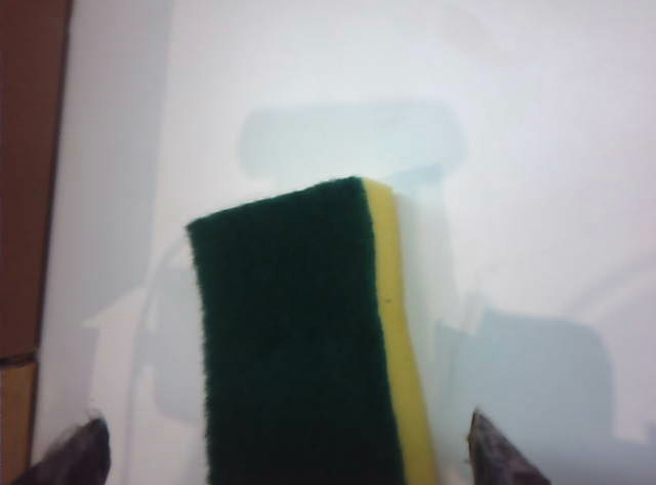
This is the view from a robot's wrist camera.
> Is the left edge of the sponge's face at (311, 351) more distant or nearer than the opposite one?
more distant
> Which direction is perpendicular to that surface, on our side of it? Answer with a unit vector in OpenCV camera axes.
(-0.46, -0.06, -0.88)
